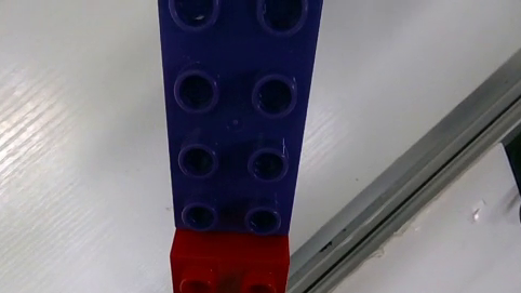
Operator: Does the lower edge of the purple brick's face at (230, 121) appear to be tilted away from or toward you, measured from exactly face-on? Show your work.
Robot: Normal (right, down, forward): [0.06, 0.39, -0.92]
Result: Away.
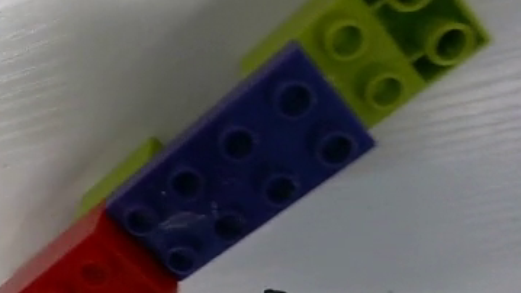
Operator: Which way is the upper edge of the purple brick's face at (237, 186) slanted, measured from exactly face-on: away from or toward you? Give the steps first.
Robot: Normal (right, down, forward): [0.02, 0.34, -0.94]
Result: Toward.
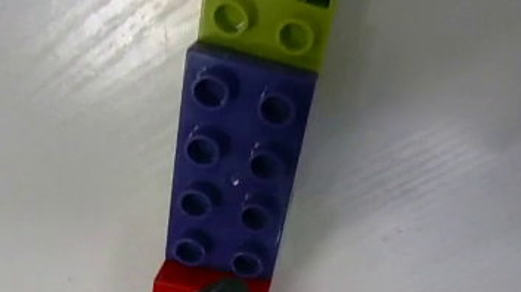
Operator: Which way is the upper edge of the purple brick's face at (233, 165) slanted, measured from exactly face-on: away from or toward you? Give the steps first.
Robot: Normal (right, down, forward): [-0.18, 0.39, -0.90]
Result: Toward.
